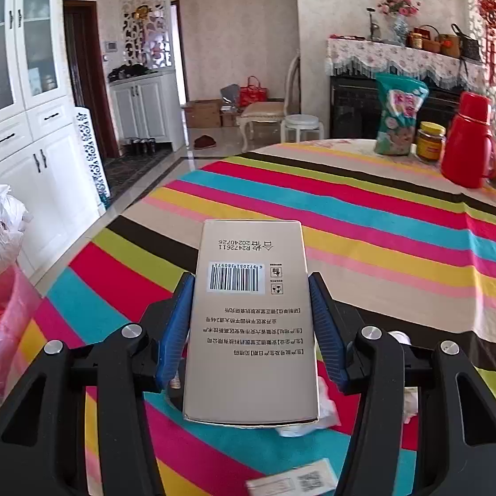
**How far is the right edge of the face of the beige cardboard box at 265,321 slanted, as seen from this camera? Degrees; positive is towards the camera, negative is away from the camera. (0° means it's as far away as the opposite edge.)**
-7

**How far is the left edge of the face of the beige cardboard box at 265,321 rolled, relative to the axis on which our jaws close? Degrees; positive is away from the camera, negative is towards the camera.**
-4

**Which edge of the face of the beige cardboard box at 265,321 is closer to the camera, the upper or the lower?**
Lower

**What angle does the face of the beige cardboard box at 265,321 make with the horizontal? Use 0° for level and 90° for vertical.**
14 deg

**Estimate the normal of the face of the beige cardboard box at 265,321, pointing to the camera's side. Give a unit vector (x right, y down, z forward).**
[0.06, -0.61, -0.79]

